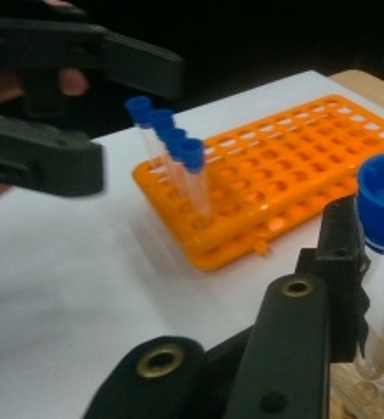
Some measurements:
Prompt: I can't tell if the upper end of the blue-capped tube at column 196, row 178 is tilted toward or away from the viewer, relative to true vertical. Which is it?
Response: Toward.

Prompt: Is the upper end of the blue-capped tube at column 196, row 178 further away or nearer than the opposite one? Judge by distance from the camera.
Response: Nearer.

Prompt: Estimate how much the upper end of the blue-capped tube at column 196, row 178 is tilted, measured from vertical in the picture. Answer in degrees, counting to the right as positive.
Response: -8

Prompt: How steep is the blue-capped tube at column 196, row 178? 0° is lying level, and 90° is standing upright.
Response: 79 degrees.

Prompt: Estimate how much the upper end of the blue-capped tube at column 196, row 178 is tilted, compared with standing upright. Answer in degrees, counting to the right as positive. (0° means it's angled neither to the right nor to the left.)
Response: 6

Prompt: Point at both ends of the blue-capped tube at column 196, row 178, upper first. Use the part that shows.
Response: column 190, row 138 and column 202, row 218

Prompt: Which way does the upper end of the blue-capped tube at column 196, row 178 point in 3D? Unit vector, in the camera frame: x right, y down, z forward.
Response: x=-0.11, y=-0.65, z=-0.75

